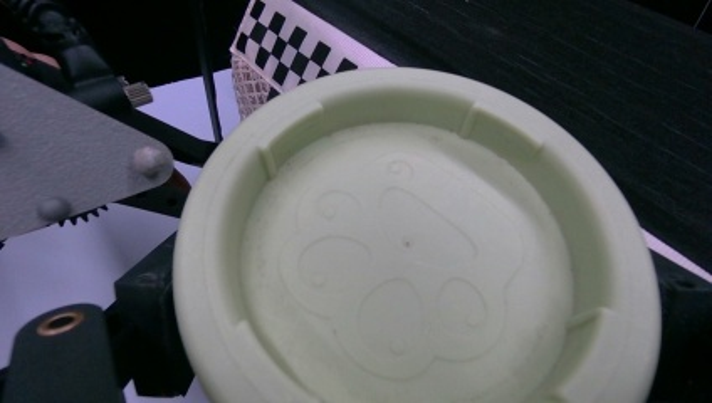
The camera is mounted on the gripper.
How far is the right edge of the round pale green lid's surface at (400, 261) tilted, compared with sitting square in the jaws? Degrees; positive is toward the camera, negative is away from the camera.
-1
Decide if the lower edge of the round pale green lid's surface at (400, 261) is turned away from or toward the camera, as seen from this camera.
toward
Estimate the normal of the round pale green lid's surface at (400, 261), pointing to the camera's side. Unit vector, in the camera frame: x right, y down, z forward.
x=0.03, y=-0.47, z=-0.88
